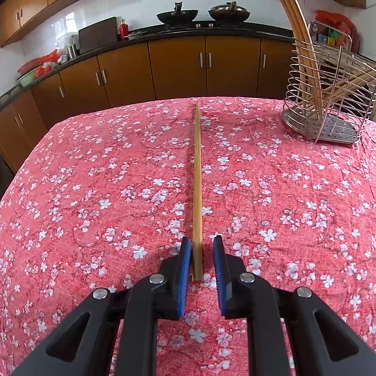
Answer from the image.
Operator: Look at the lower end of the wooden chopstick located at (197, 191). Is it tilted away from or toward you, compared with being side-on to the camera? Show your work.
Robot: Ends: lower (198, 281); upper (197, 101)
Axis, upper to lower (right, down, forward): x=-0.03, y=0.75, z=-0.67
Result: toward
